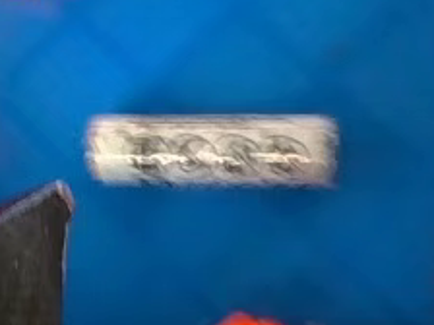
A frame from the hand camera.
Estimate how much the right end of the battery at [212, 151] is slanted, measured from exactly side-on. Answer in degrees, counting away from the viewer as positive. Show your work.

Ends: right [337, 150]; left [86, 152]
Axis, left to right (right, down, forward): (0.99, -0.01, -0.13)
Result: -8

